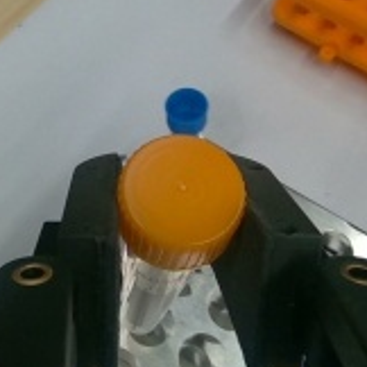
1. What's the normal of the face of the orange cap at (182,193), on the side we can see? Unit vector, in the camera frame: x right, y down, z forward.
(0.08, -0.45, -0.89)
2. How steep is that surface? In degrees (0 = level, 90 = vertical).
4°
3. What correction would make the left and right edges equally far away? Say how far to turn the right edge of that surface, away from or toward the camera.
turn it toward the camera by 5°
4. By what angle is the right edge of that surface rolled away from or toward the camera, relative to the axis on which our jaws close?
toward by 2°
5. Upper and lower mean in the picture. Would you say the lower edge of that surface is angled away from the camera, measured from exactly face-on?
no
